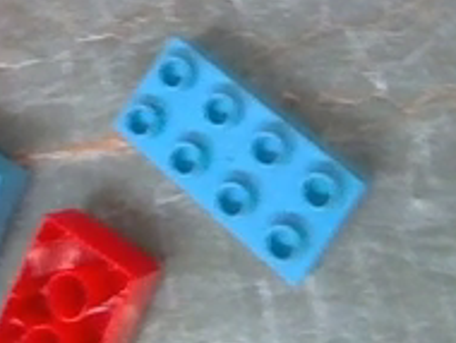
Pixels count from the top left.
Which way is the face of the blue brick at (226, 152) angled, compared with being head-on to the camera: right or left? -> Left
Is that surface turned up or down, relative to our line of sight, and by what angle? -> Down by 3 deg
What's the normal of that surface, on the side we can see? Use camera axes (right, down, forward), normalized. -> [-0.31, 0.07, -0.95]
